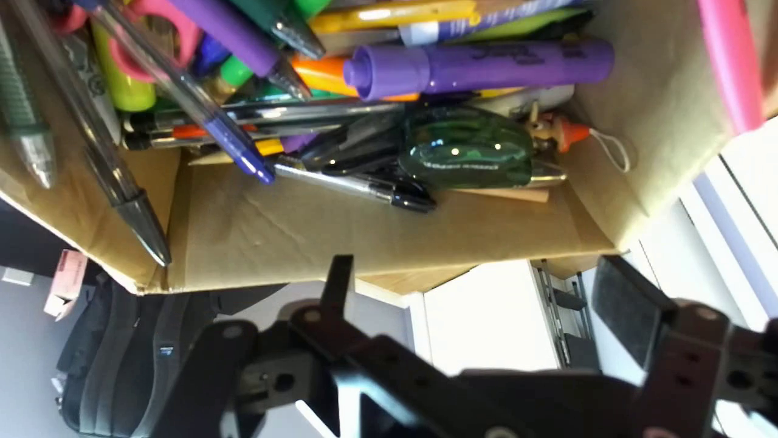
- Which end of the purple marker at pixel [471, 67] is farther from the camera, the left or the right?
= the right end
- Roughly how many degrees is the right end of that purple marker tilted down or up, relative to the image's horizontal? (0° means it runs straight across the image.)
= up by 4 degrees
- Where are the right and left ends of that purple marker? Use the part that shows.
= [614, 58] and [343, 76]
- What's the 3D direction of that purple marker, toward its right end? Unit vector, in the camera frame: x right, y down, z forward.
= (0.91, -0.18, 0.37)
